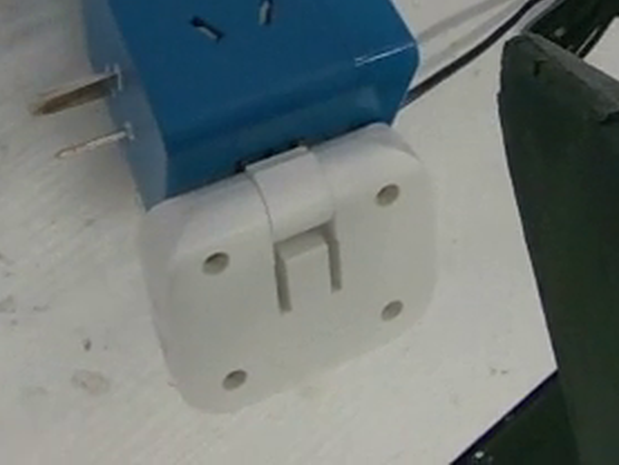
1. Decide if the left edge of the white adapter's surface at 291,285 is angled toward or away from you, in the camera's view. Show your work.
Normal (right, down, forward): [0.45, 0.60, -0.67]
Result: Toward.
